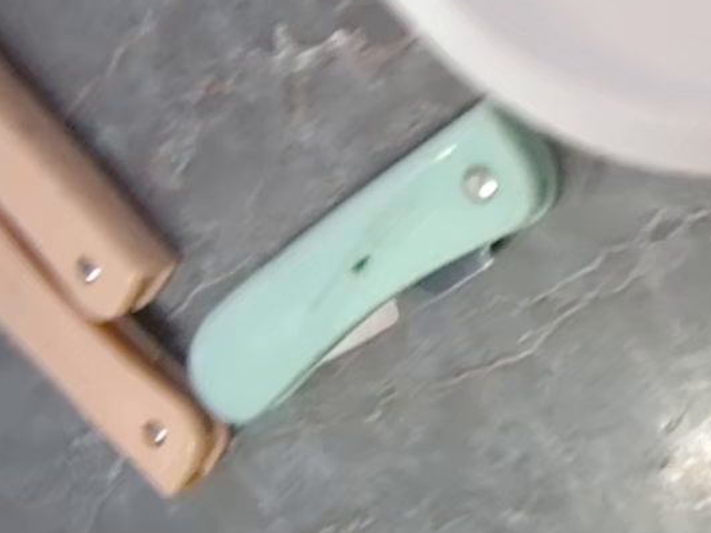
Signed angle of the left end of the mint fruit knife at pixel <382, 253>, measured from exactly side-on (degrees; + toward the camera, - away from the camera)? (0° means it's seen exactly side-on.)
-44
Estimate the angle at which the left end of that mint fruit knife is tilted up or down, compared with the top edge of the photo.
Down by 37°.
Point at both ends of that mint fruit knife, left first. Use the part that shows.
<194, 394> and <538, 136>
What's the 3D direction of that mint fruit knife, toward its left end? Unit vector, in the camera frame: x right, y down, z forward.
[-0.56, 0.46, 0.69]
